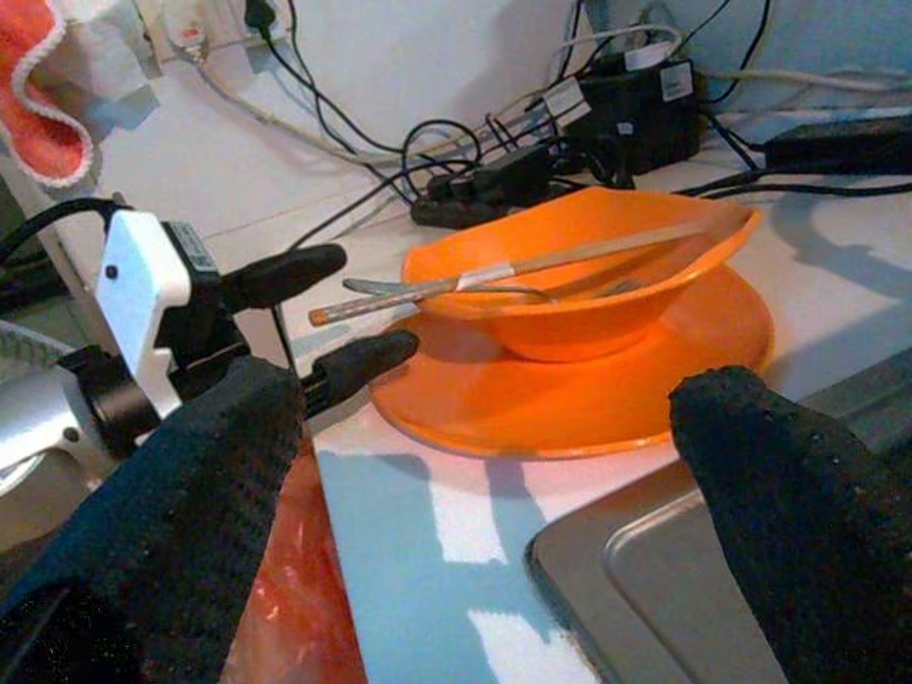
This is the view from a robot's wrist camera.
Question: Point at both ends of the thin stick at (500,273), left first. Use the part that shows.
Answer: (309,319) and (704,224)

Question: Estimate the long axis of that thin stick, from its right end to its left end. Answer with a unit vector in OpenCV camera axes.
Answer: (-0.96, 0.25, -0.16)

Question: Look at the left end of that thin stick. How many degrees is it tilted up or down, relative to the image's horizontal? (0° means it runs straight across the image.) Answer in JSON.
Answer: {"direction": "down", "degrees": 14}

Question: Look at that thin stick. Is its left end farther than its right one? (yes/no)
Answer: No.

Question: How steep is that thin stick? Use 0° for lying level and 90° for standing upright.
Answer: 10°.

